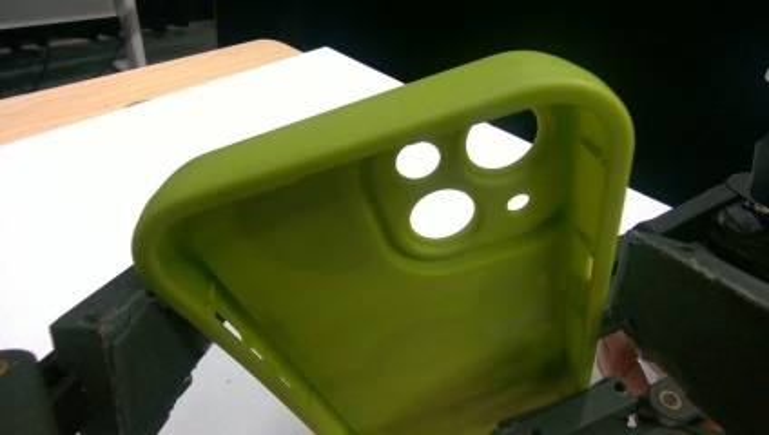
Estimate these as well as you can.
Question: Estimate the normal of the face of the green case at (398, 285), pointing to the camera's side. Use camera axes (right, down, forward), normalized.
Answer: x=0.17, y=0.53, z=-0.83

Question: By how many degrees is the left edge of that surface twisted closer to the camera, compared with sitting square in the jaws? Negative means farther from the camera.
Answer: 10

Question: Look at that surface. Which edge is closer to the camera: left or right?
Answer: The left edge

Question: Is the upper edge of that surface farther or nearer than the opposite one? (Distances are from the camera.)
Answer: Nearer

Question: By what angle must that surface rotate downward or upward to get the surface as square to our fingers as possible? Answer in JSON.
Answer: {"turn": "up", "degrees": 15}

